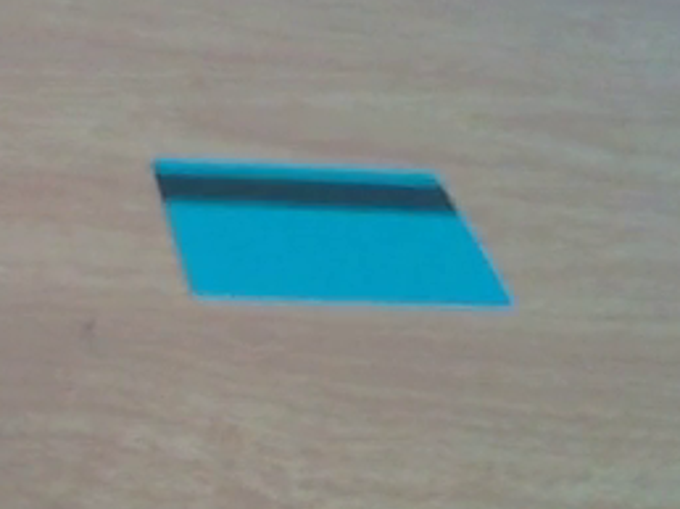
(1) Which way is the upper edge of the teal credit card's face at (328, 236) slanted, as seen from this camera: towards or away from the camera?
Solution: Away.
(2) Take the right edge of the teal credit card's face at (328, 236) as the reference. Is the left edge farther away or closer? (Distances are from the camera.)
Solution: Closer.
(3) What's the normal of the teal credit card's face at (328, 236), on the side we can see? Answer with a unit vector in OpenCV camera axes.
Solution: x=0.35, y=-0.72, z=-0.60
